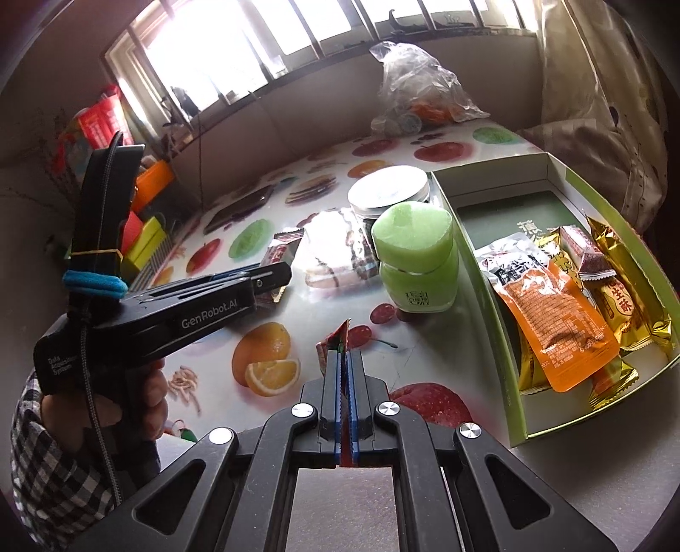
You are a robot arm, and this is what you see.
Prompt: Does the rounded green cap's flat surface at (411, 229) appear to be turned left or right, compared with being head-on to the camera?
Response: Left.

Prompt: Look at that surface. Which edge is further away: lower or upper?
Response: Upper.

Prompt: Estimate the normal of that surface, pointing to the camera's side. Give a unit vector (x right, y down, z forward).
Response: (-0.31, -0.61, -0.73)

